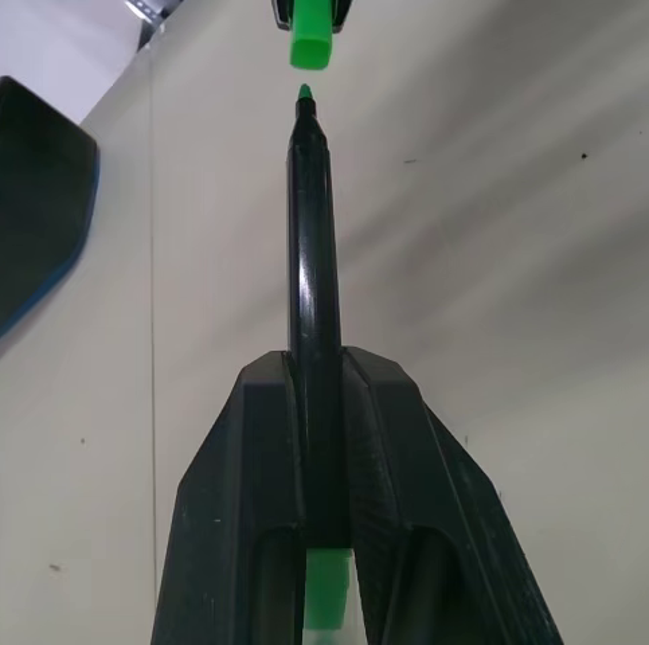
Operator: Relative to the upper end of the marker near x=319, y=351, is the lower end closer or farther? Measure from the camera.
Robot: Closer
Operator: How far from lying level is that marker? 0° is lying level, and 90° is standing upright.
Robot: 3 degrees
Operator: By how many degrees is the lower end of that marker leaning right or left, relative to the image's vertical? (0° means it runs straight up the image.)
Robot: Right by 3 degrees
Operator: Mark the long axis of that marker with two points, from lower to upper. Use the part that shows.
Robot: x=334, y=630 and x=304, y=85
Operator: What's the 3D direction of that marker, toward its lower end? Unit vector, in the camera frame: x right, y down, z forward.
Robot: (0.05, 0.87, -0.49)
